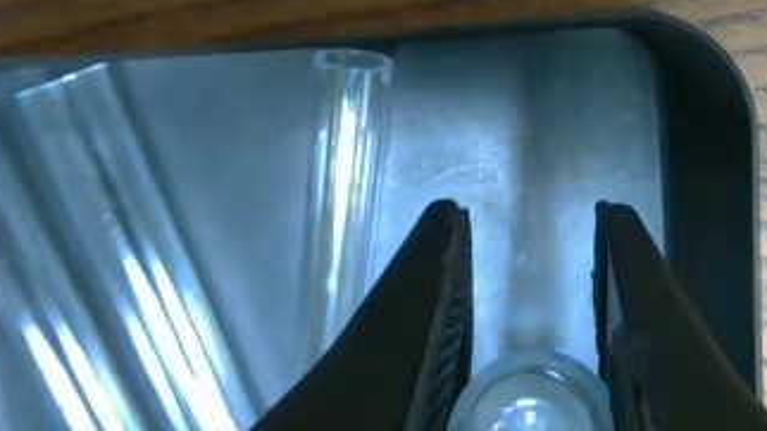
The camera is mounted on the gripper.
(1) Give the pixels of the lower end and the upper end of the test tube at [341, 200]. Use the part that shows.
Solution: [324, 363] and [357, 51]
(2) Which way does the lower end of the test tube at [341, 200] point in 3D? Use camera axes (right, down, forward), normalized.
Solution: [-0.09, 0.92, 0.39]
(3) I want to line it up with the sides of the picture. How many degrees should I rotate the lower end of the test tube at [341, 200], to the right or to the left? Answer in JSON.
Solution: {"turn": "right", "degrees": 6}
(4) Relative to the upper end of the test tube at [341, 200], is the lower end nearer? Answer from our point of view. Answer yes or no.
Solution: No.
